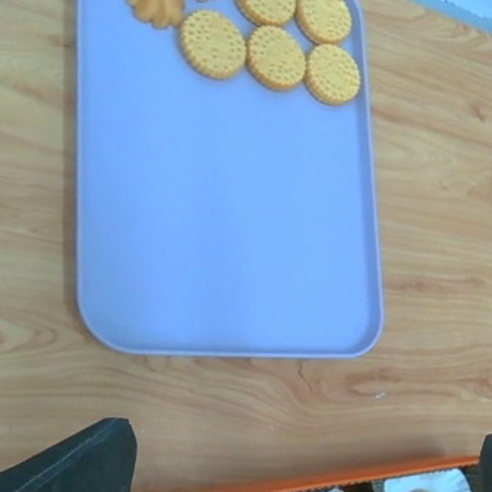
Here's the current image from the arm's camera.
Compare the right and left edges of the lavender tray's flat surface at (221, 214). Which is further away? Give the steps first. Normal (right, down, forward): x=0.41, y=-0.28, z=-0.87
Result: the right edge
